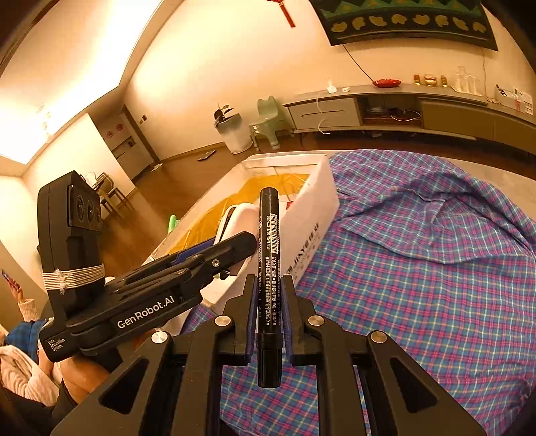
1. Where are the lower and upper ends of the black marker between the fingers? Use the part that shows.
<269, 388> and <268, 187>
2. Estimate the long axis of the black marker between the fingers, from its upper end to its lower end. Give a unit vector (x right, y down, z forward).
[0.00, 0.86, -0.51]
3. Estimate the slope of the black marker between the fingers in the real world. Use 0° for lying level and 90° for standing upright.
18 degrees.
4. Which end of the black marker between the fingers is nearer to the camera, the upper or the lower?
The lower end.
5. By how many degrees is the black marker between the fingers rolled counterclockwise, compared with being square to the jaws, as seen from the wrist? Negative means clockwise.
0
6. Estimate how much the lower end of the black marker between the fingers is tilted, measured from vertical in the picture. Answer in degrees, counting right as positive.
0
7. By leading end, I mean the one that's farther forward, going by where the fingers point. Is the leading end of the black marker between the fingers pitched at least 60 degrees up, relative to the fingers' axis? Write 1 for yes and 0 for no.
0
